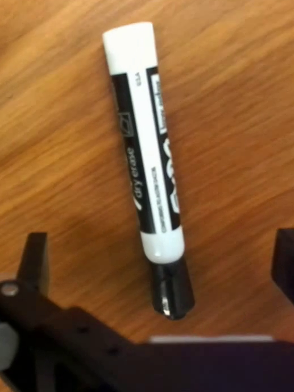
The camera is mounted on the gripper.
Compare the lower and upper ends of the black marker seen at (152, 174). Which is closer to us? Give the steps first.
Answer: Ends: upper (126, 25); lower (177, 319)
Axis, lower to upper (right, down, forward): x=-0.17, y=-0.94, z=-0.31
Result: the upper end
